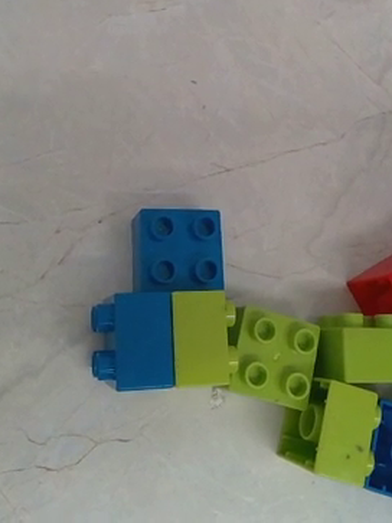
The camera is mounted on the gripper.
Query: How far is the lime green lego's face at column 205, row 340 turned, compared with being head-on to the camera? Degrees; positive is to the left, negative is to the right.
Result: -17
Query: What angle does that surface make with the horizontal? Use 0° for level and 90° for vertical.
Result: 0 degrees.
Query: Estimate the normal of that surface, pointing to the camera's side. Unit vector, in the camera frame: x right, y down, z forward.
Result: (0.28, -0.13, -0.95)
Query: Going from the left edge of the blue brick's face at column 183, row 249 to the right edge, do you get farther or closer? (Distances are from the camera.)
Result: Farther.
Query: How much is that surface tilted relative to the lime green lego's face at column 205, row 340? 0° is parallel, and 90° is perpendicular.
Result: 3 degrees.
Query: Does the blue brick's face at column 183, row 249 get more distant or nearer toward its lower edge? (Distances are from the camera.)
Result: Nearer.
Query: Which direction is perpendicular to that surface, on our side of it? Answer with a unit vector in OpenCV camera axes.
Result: (0.23, -0.15, -0.96)
